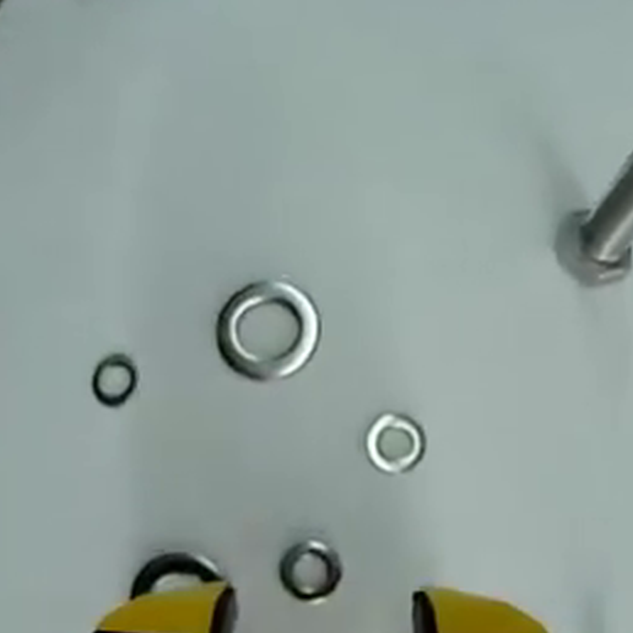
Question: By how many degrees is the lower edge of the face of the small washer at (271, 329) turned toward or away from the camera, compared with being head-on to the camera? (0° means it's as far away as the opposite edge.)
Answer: Toward the camera by 22°.

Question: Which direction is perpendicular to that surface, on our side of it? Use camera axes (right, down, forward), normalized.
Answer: [-0.01, -0.40, -0.92]

